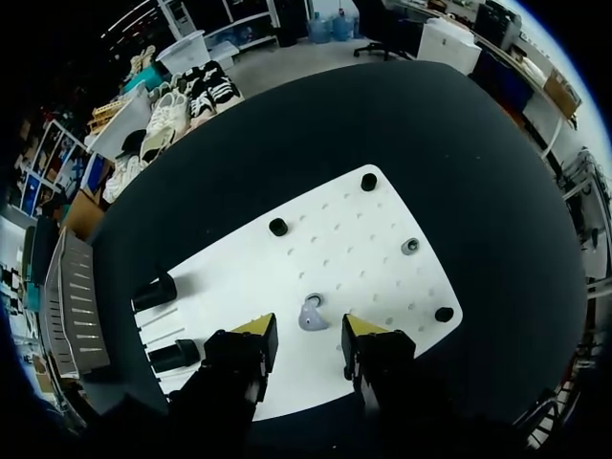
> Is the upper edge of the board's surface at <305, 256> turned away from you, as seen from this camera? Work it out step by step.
Normal (right, down, forward): [-0.13, -0.30, -0.95]
Result: Yes
